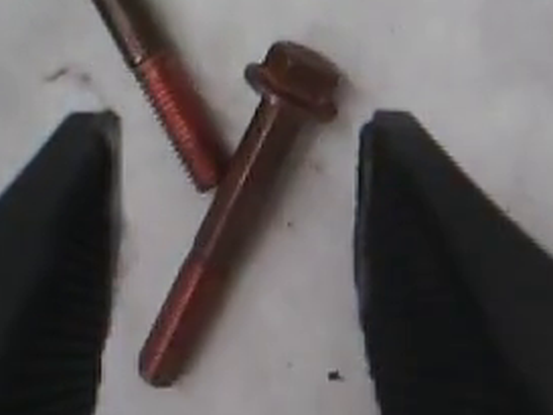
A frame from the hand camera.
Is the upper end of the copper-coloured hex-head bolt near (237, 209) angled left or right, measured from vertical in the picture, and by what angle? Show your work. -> Ends: upper (313, 51); lower (153, 385)
Result: right by 26 degrees
